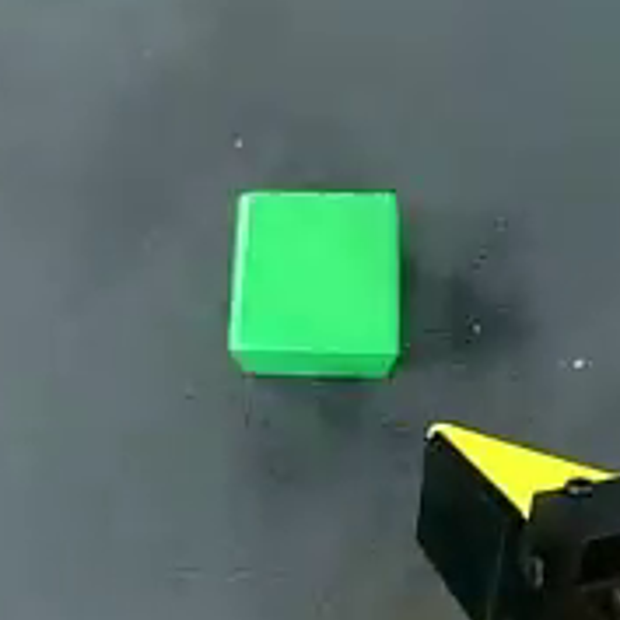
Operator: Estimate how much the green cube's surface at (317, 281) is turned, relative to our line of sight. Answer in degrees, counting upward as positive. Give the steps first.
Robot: Normal (right, down, forward): (-0.01, -0.23, -0.97)
Result: 15
